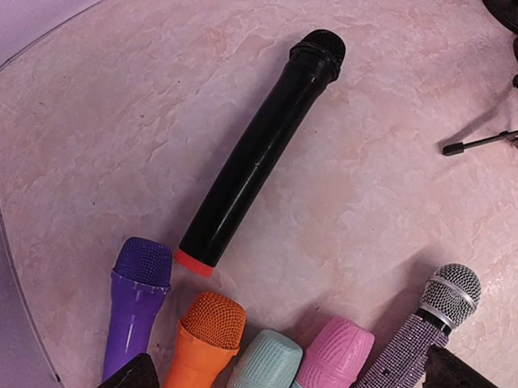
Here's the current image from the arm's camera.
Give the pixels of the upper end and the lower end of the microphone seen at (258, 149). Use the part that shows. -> (331, 32) and (191, 271)
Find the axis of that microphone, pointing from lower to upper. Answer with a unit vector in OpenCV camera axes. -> (0.48, -0.87, 0.14)
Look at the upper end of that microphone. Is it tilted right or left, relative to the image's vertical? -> right
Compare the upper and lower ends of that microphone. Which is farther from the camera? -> the upper end
